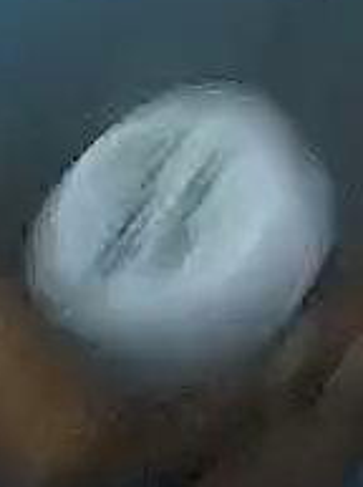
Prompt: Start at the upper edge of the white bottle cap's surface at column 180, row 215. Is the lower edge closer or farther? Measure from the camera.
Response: closer

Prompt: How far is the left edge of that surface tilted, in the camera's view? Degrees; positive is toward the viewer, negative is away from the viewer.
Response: -28

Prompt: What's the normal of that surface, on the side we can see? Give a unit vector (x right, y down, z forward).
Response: x=-0.42, y=-0.42, z=-0.81

